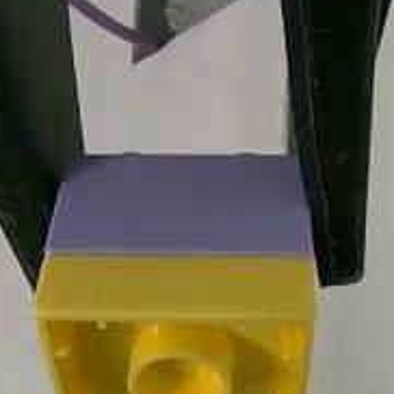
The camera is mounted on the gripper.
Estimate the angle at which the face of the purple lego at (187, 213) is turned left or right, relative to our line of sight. 4° left.
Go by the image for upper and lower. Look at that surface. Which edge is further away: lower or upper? The upper edge.
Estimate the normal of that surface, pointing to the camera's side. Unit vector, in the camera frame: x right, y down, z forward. (-0.03, -0.82, -0.58)
